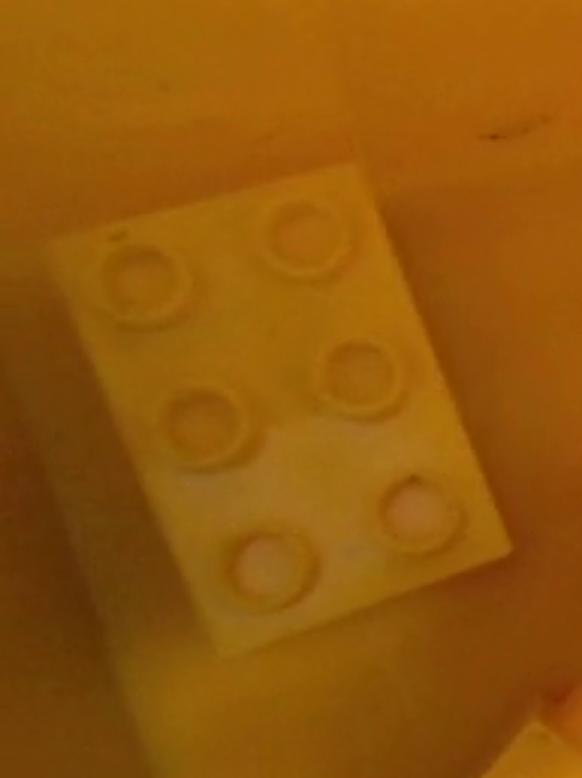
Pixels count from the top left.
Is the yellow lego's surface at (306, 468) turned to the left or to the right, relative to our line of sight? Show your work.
Normal (right, down, forward): x=-0.20, y=-0.13, z=-0.97
Result: Left.
